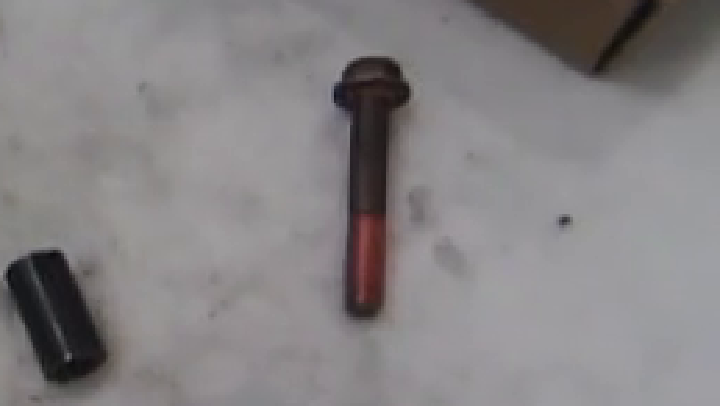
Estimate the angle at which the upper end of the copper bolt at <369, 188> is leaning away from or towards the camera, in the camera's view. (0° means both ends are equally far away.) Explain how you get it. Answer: Ends: upper <373, 56>; lower <364, 318>
Axis, lower to upper (right, down, forward): (0.02, -0.92, 0.39)
Result: 24° away from the camera
